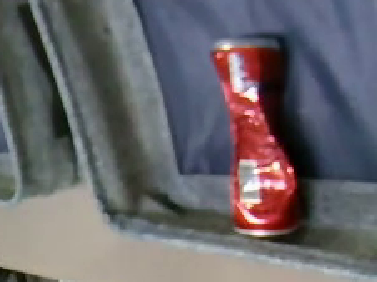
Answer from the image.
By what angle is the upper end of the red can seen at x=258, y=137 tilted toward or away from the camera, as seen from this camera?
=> 3 degrees toward
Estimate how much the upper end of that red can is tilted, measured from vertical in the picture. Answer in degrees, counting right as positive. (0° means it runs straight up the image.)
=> -6
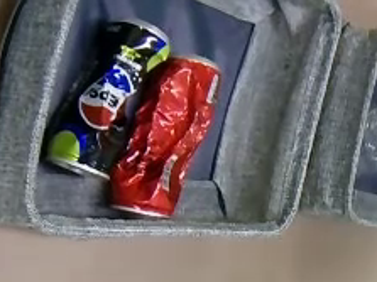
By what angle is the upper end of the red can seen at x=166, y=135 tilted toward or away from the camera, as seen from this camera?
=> 8 degrees away
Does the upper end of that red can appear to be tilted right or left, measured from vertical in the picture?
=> right
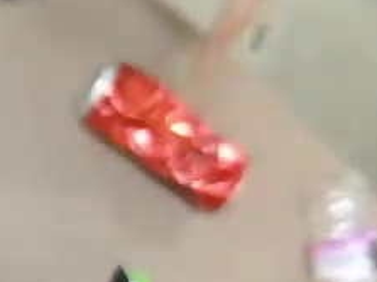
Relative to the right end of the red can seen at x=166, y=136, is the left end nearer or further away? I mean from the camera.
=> nearer
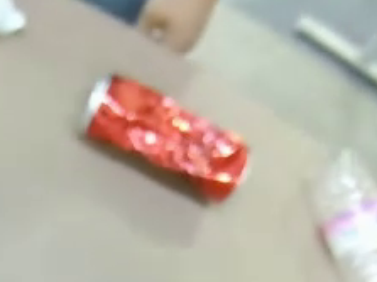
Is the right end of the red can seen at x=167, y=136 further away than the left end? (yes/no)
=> yes
